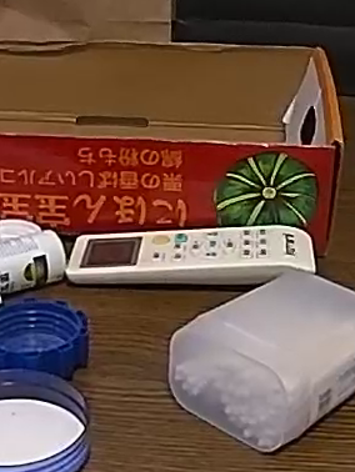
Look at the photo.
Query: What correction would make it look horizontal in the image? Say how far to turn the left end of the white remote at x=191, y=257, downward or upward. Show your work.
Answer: Ends: left x=66, y=263; right x=316, y=250
Result: Turn it up by 3 degrees
